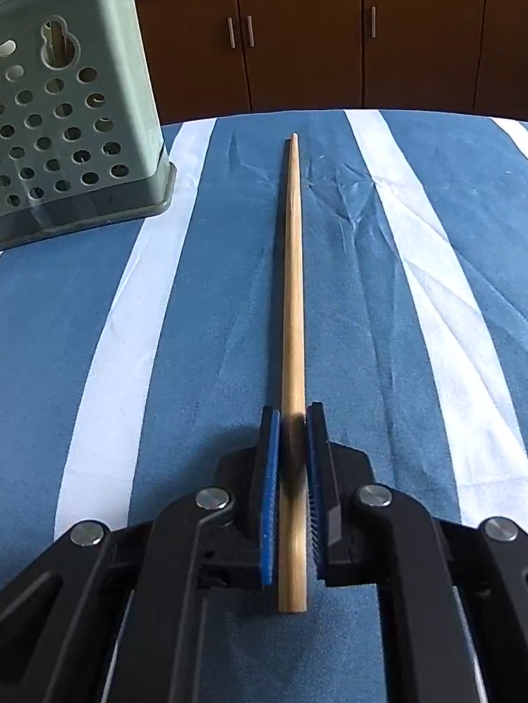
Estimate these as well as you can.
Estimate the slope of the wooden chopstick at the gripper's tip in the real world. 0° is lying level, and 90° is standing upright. 1 degree
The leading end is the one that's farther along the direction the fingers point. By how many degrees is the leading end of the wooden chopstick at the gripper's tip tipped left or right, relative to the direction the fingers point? 0 degrees
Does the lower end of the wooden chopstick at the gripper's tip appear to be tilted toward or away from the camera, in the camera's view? toward the camera
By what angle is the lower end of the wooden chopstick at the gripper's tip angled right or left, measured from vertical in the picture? 0 degrees
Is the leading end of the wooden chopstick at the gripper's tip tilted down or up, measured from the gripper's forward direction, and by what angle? 34 degrees up
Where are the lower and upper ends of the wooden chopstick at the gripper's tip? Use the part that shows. (x=292, y=613) and (x=293, y=133)
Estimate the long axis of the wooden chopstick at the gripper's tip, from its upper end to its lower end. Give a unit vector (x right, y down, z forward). [-0.05, 0.80, -0.59]
